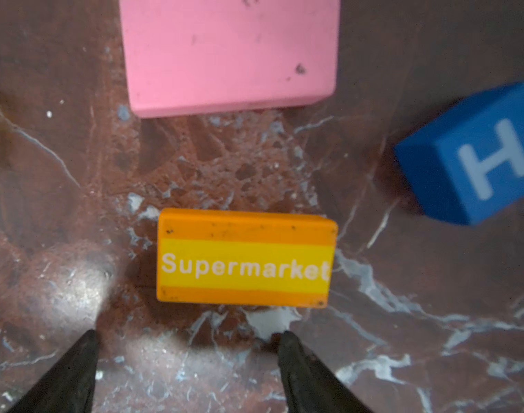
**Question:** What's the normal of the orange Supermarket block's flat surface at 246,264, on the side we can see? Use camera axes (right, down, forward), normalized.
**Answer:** [0.28, 0.16, -0.95]

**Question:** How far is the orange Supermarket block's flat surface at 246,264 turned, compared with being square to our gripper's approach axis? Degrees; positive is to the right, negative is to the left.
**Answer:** -2

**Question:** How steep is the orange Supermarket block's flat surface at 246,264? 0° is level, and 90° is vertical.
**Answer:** 0°

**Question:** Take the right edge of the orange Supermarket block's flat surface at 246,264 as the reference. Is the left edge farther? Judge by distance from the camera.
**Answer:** No

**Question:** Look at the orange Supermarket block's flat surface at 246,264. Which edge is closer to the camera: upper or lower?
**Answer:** Upper

